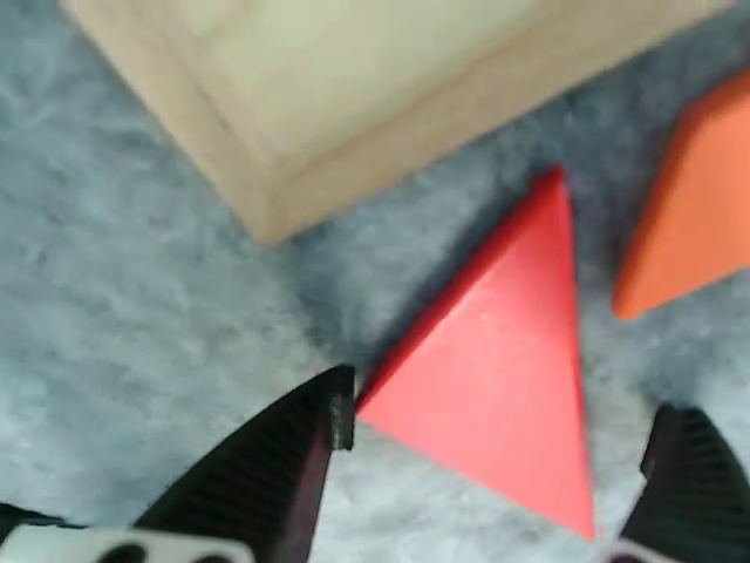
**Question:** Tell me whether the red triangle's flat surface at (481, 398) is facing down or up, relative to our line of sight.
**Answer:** down

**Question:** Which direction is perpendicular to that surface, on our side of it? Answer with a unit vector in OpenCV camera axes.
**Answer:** (-0.14, 0.51, -0.85)

